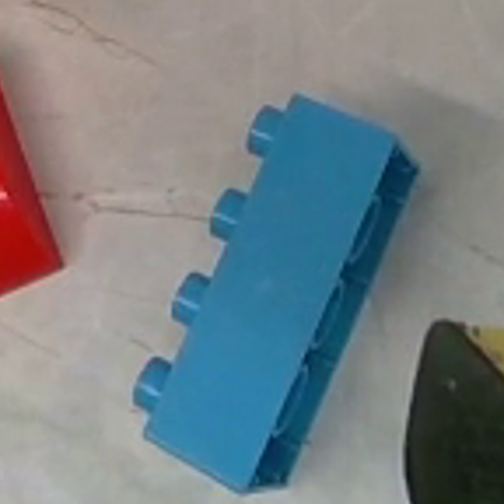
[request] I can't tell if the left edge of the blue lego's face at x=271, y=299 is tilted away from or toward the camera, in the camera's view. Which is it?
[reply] away
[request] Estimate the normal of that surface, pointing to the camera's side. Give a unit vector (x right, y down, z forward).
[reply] x=-0.22, y=-0.10, z=-0.97
